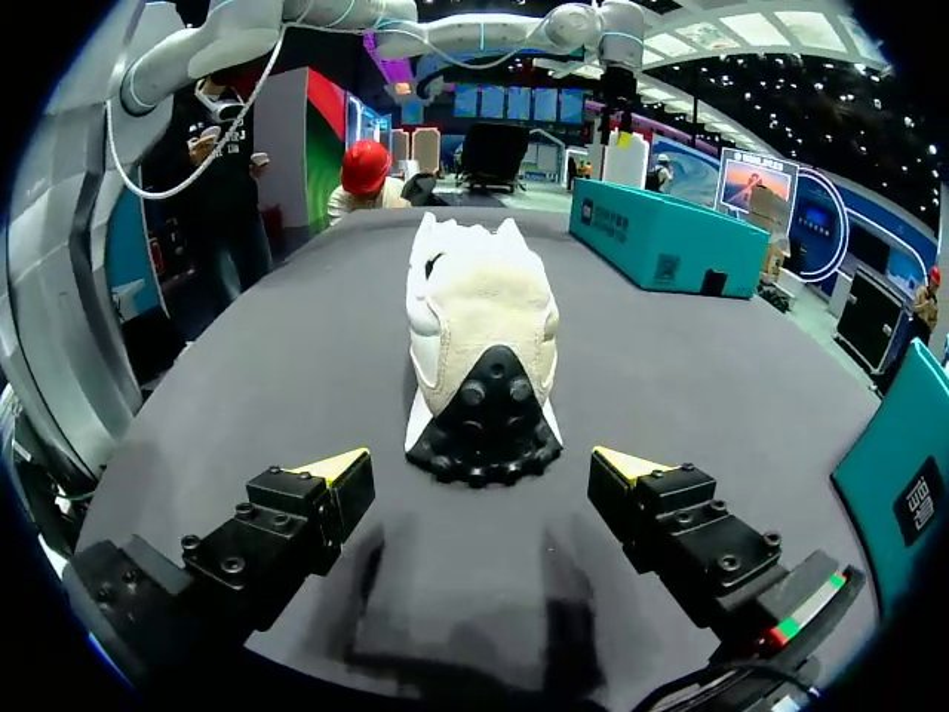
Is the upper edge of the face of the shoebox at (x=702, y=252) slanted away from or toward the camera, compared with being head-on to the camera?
Toward
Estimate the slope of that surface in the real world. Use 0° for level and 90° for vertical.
90 degrees
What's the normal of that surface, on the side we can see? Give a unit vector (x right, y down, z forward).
x=0.06, y=0.57, z=-0.82
